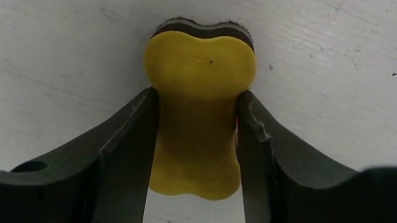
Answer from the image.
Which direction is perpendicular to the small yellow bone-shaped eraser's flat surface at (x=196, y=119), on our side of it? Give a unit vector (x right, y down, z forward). (-0.09, 0.46, -0.88)
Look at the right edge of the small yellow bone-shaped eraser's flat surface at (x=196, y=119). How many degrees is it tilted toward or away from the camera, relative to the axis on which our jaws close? Toward by 3°
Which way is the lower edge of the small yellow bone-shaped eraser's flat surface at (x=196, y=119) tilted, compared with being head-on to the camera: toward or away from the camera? Away
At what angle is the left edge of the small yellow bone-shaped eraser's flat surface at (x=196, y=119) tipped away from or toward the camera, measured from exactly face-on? Away by 6°
